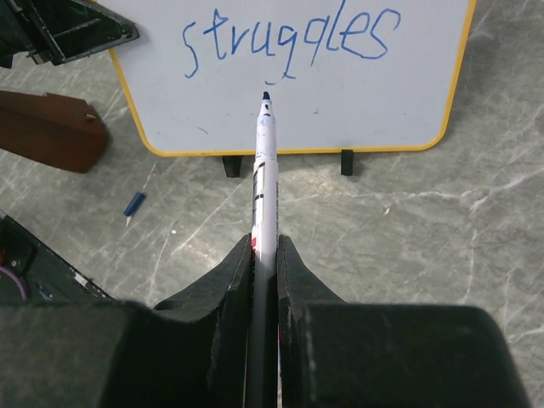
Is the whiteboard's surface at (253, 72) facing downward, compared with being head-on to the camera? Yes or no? yes
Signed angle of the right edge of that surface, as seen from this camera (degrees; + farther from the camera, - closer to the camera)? -8
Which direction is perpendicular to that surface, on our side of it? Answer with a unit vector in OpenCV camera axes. x=-0.09, y=0.60, z=-0.80
